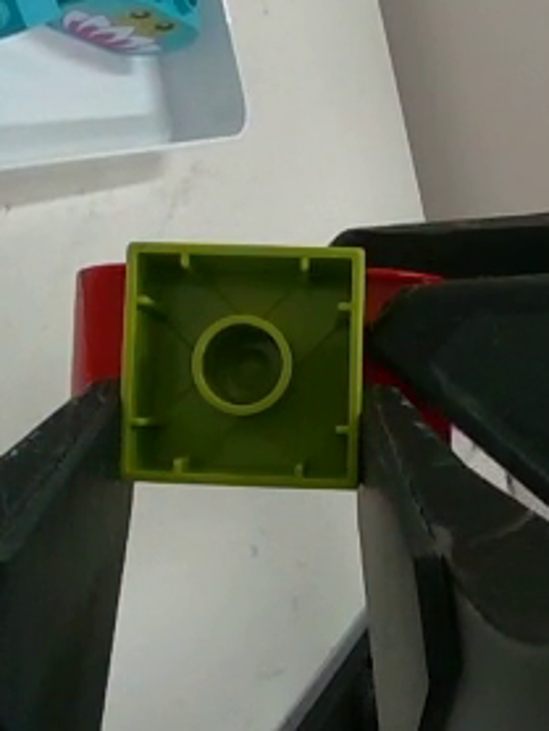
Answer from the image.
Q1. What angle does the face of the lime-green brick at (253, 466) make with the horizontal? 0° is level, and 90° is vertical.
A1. 66 deg

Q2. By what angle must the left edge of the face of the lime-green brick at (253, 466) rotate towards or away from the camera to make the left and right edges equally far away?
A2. Turn it towards the camera by 5 deg

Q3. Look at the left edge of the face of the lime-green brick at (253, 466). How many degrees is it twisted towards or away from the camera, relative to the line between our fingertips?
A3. Away from the camera by 2 deg

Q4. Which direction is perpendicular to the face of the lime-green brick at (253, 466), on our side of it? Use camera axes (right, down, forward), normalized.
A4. (-0.07, -0.02, -1.00)

